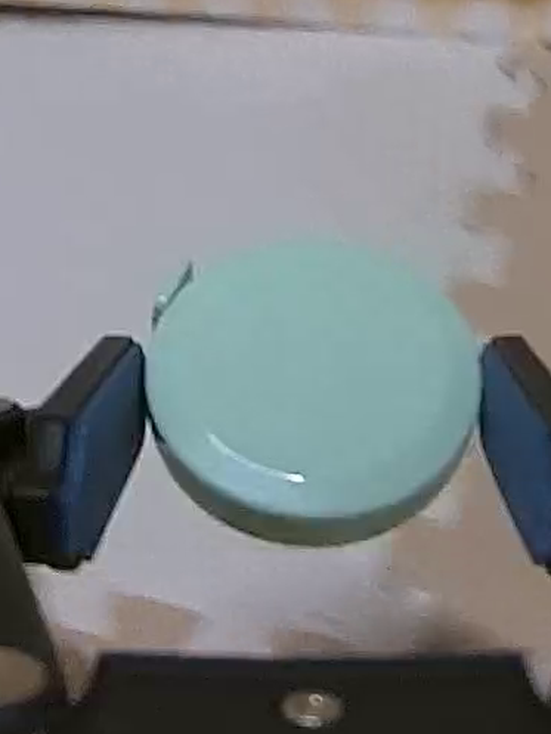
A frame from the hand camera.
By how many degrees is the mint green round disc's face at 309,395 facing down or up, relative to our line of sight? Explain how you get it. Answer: Normal (right, down, forward): x=0.00, y=-0.55, z=-0.83
Result: up by 32°
